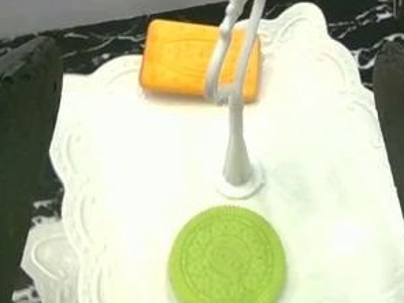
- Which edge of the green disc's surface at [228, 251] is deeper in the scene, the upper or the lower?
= upper
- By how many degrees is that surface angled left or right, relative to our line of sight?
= left by 1°
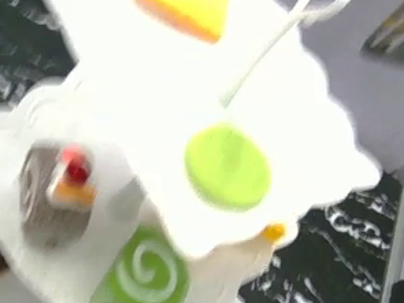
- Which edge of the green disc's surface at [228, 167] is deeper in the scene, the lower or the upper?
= upper
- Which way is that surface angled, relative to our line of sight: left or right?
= right
